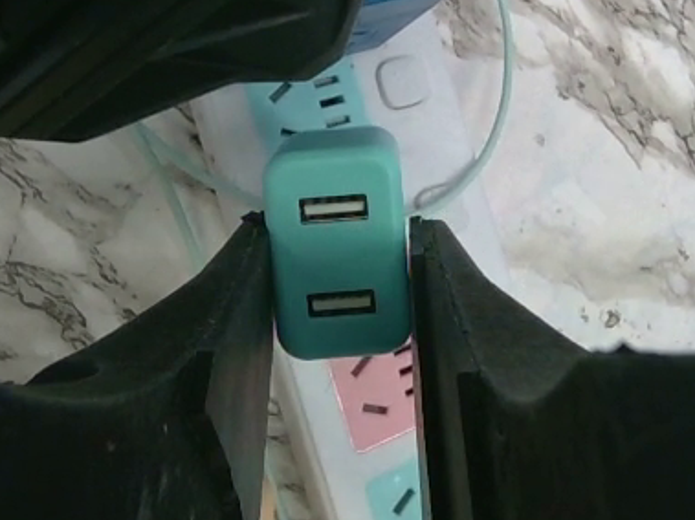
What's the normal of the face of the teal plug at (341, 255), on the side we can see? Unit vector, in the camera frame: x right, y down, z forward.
[-0.04, 0.17, -0.98]
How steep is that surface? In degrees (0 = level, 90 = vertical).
20 degrees
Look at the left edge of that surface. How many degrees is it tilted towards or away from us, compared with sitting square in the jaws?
towards us by 1 degree
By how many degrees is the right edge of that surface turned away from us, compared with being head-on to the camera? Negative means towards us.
-3
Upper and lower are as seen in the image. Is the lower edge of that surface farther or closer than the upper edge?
farther
